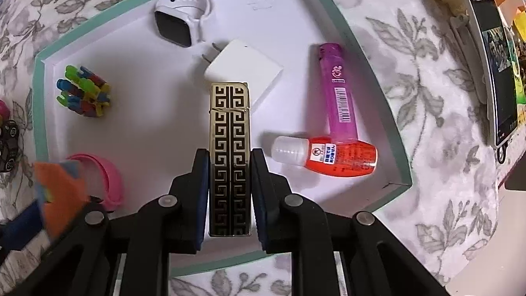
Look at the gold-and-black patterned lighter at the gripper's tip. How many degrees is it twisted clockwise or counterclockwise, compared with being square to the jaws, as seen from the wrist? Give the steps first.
Ends: upper (x=229, y=82); lower (x=229, y=236)
Axis, lower to upper (right, down, forward): (-0.03, -1.00, 0.08)
Fingers: (-0.14, -0.46, 0.87)
Result: 0°

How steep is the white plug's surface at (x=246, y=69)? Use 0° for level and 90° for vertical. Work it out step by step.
Normal (right, down, forward): (0.02, -0.04, -1.00)
Up: (0.01, -0.05, -1.00)
Result: 1°

